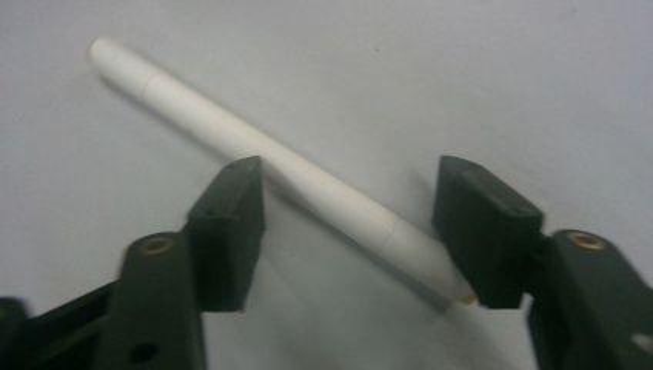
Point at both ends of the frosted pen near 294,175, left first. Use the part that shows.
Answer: 90,46 and 475,289
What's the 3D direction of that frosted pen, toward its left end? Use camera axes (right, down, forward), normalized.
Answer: [-0.84, -0.52, 0.15]
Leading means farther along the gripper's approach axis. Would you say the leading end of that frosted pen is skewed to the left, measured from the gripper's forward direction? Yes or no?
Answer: Yes.
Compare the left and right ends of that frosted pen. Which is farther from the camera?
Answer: The left end.
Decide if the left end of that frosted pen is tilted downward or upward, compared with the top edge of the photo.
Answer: Upward.
